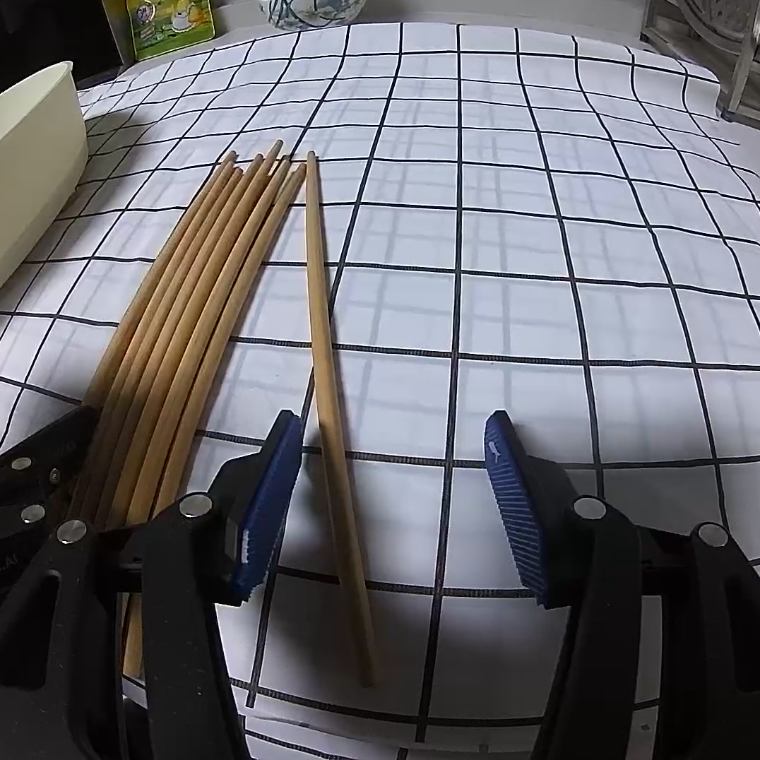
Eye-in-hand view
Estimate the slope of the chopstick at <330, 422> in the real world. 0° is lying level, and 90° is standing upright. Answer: 0 degrees.
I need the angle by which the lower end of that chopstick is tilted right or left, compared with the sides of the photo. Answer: 7 degrees right.
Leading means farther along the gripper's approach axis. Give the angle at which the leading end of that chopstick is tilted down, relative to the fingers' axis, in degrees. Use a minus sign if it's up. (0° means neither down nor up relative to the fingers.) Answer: -39
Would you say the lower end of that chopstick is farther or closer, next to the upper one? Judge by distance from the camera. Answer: Closer.
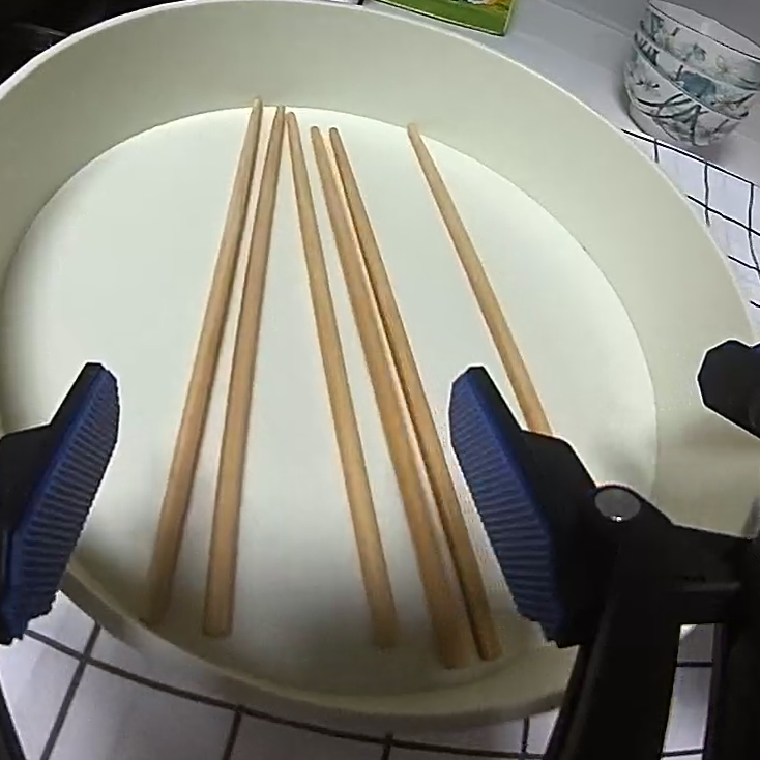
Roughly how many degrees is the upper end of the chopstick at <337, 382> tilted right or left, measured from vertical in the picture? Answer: 11 degrees left.
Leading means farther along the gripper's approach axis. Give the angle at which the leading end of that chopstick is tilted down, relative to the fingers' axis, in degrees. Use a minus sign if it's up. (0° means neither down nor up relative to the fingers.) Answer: -30
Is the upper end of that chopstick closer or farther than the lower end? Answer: Farther.
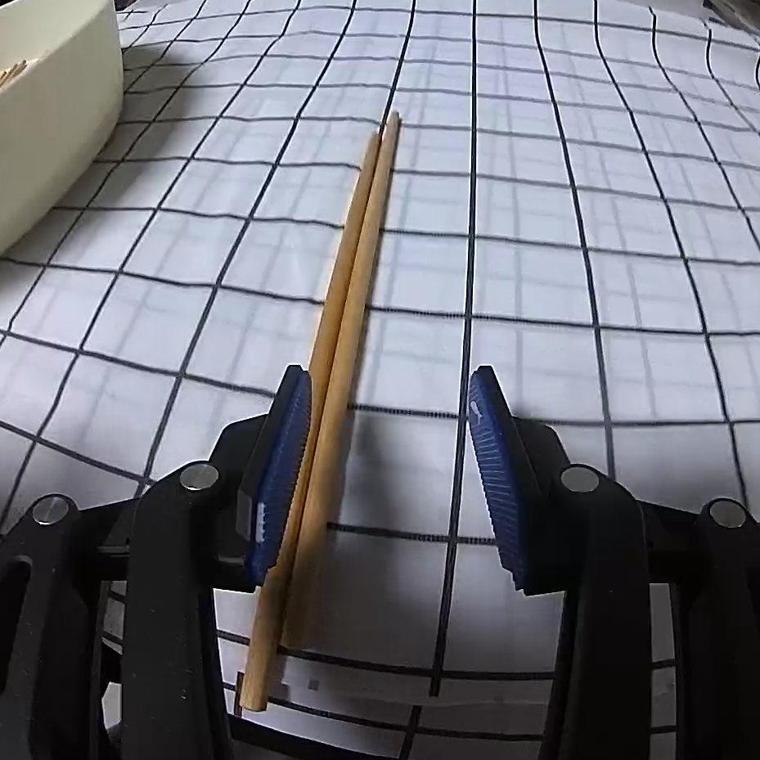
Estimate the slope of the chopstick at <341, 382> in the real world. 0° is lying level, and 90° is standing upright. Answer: 0 degrees.
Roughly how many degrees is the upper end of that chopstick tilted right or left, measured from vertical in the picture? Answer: 11 degrees right.
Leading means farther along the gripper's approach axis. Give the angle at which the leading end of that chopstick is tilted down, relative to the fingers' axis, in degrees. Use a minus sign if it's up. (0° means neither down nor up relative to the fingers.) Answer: -34
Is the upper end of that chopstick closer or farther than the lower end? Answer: Farther.
